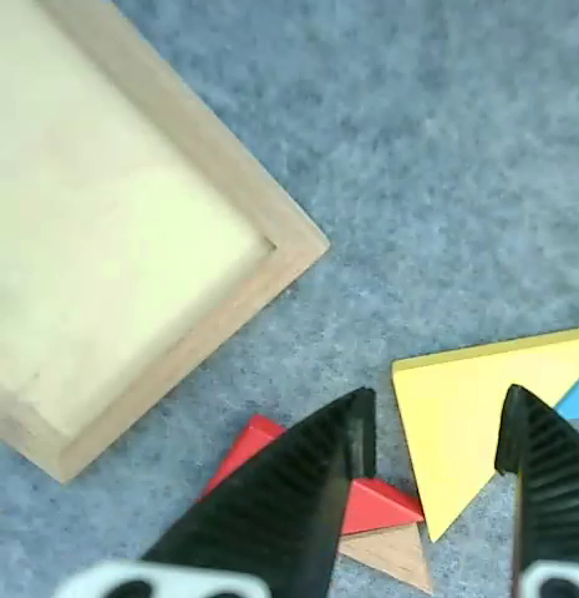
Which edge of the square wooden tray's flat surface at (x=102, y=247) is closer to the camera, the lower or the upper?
Upper
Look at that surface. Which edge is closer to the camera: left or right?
Right
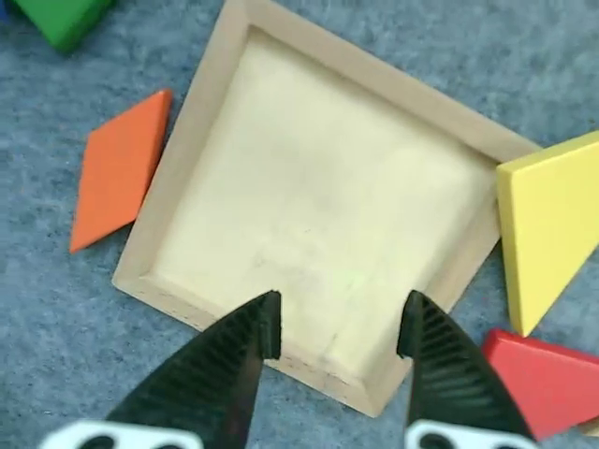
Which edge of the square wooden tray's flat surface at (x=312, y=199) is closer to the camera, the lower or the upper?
Upper
